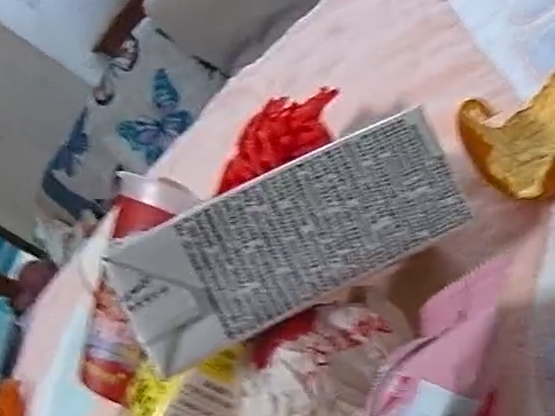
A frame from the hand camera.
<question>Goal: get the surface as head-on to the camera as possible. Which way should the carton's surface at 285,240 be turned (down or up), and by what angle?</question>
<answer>turn it 7 degrees down</answer>
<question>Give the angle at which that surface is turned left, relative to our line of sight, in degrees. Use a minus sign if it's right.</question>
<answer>-4</answer>
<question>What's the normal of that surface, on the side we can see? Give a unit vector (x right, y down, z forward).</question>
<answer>[0.05, -0.16, -0.98]</answer>
